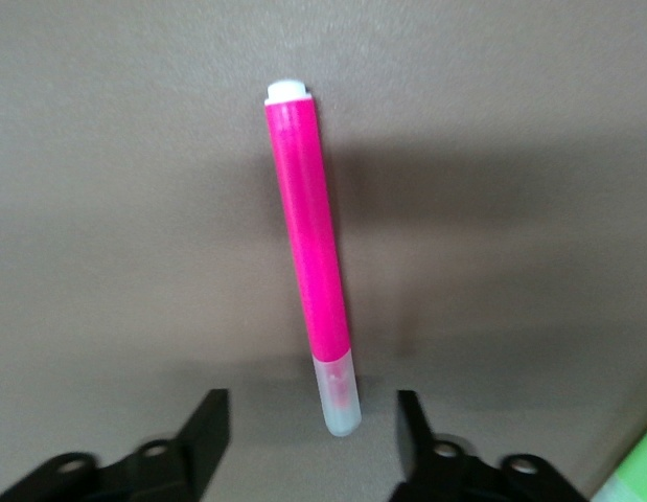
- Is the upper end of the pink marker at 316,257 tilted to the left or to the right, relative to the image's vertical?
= to the left
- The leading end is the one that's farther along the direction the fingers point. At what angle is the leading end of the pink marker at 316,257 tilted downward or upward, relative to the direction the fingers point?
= 74° downward
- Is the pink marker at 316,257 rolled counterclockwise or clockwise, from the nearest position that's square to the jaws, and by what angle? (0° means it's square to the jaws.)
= 7° counterclockwise
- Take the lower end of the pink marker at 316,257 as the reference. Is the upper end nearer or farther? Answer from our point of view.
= nearer
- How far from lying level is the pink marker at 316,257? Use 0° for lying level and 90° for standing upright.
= 2°
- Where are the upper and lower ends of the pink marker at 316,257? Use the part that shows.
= 287,79 and 345,436
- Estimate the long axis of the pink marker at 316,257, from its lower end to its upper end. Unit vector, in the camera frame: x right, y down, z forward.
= (-0.15, -0.93, -0.33)
